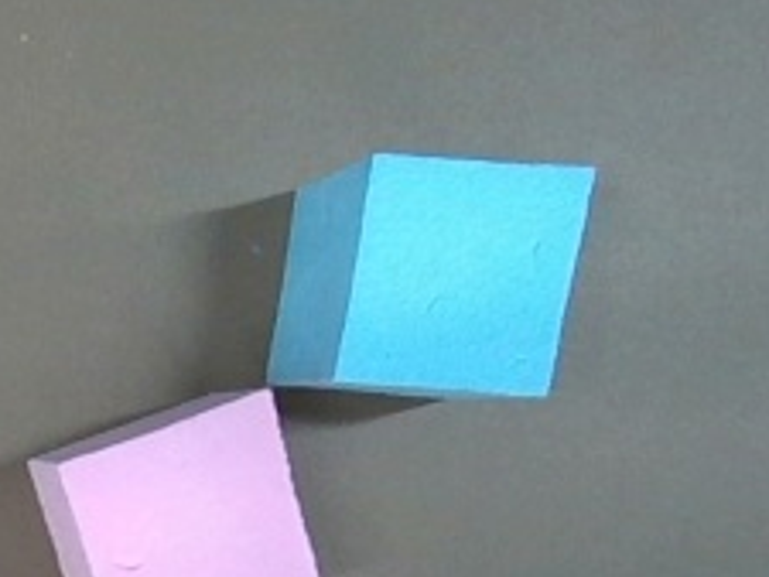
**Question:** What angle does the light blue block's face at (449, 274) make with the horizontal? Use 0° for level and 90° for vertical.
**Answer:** 1 deg

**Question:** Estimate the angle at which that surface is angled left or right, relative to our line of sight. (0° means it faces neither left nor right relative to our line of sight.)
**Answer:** 23 deg right

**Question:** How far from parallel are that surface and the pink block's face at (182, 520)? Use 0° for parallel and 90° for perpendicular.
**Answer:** 0 deg

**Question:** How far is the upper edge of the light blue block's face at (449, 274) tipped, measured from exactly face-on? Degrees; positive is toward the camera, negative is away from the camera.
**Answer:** -3

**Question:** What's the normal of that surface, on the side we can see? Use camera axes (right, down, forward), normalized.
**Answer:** (0.36, -0.05, -0.93)

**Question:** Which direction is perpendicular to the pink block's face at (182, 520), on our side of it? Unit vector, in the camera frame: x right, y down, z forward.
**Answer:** (0.36, -0.05, -0.93)

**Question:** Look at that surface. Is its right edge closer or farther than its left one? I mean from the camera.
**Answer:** Farther

